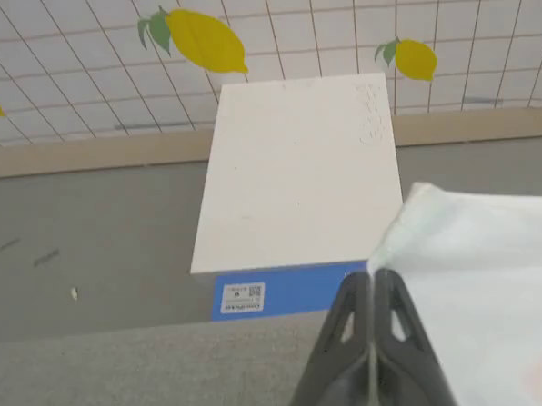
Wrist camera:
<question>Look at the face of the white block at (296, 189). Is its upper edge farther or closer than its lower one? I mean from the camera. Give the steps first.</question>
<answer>Normal (right, down, forward): [-0.21, -0.61, -0.77]
Result: farther</answer>
